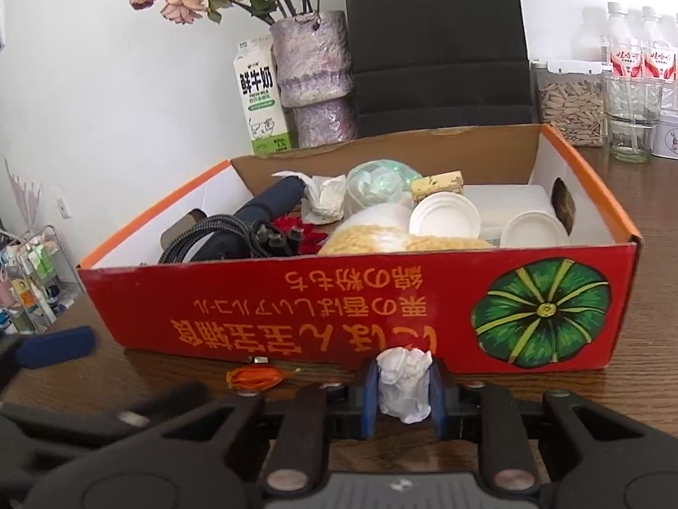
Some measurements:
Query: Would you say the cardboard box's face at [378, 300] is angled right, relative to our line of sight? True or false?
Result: False
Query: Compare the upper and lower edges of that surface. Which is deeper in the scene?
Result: The lower edge
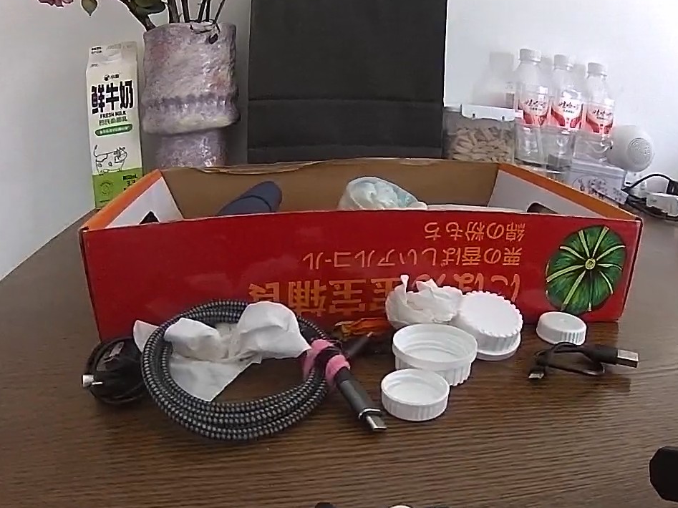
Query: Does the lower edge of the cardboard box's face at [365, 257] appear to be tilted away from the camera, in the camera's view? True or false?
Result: True
